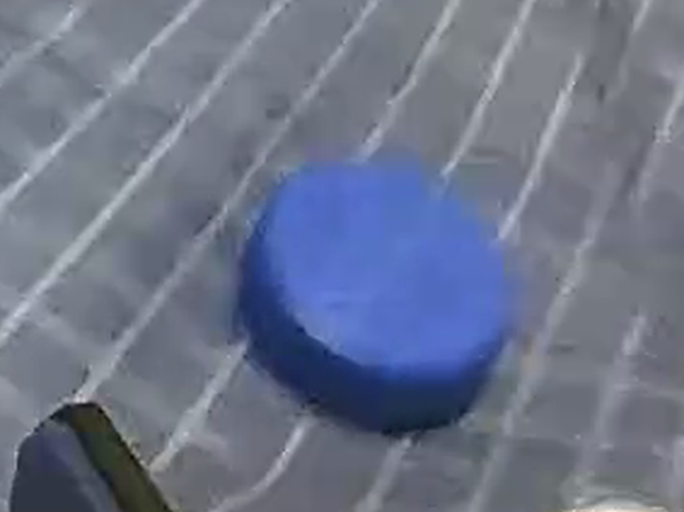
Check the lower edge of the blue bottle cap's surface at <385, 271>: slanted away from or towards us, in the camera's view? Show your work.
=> Normal (right, down, forward): (0.39, -0.65, -0.66)
Result: Towards
